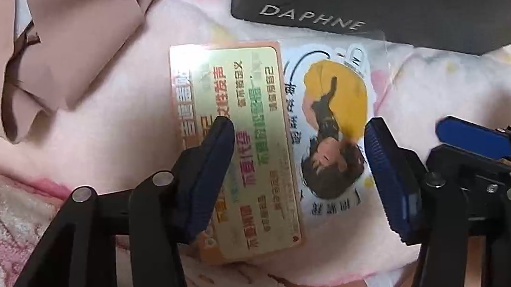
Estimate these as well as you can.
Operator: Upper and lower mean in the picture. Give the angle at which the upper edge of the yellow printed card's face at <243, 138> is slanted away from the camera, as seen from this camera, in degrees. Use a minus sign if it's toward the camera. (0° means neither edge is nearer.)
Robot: -2
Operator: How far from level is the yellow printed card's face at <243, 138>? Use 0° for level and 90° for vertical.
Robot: 8 degrees
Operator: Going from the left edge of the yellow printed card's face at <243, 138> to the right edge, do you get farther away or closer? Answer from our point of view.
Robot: farther away
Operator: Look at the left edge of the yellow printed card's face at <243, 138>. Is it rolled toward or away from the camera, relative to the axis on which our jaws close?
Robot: toward
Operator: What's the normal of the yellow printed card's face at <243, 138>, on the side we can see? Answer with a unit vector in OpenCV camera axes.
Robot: x=0.24, y=0.05, z=-0.97
